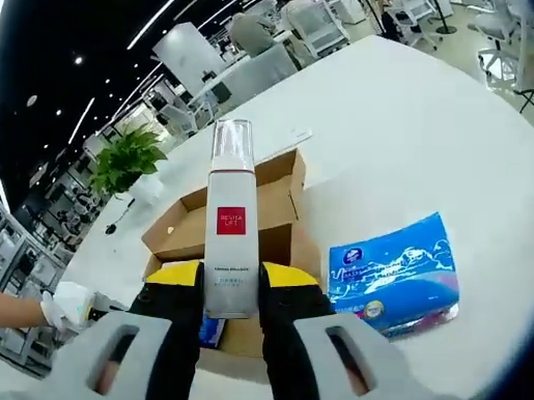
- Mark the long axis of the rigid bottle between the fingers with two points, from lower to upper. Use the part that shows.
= column 230, row 318 and column 230, row 119
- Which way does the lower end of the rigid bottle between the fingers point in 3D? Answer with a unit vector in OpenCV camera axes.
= [0.07, 0.93, -0.35]
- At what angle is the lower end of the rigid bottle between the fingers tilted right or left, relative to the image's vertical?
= 0 degrees
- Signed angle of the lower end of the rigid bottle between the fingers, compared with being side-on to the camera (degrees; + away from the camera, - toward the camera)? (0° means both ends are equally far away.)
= -20
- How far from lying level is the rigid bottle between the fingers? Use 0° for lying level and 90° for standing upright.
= 23 degrees
